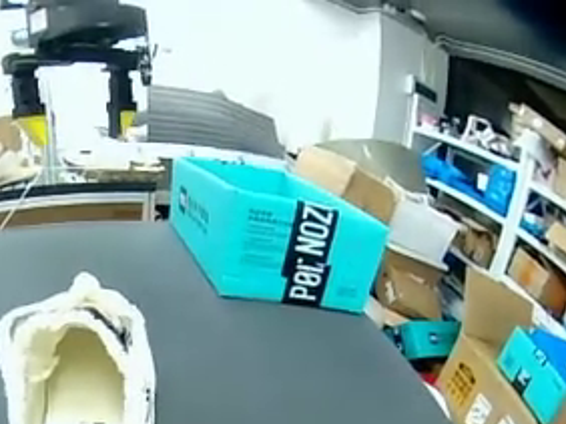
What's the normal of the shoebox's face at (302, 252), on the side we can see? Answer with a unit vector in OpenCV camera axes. x=0.39, y=0.27, z=-0.88
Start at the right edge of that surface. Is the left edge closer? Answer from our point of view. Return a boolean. True
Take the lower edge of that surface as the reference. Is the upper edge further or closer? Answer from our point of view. Closer
